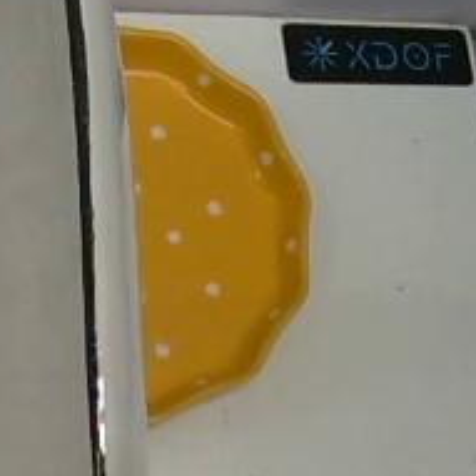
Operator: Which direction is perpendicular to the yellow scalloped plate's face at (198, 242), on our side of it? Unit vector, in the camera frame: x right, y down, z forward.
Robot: (0.28, -0.35, -0.89)
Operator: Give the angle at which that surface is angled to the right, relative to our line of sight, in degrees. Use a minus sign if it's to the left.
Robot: 15
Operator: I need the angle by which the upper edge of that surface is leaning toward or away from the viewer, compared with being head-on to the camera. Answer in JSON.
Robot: {"direction": "away", "degrees": 21}
